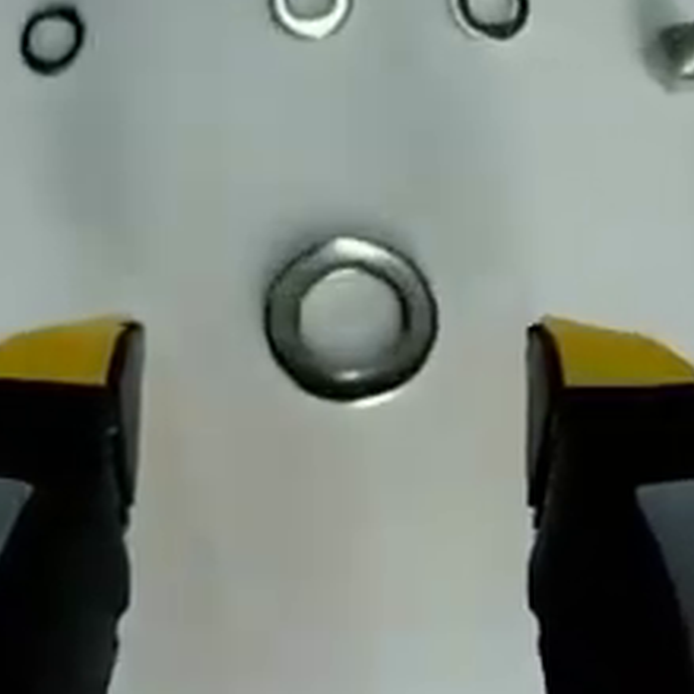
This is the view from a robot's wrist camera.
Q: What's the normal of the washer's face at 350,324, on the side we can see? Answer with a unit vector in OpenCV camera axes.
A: x=0.02, y=0.09, z=-1.00
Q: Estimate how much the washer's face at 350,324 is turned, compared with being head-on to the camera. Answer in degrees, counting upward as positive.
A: -3
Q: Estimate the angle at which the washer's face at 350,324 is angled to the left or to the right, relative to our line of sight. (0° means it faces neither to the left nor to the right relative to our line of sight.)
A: 1° right
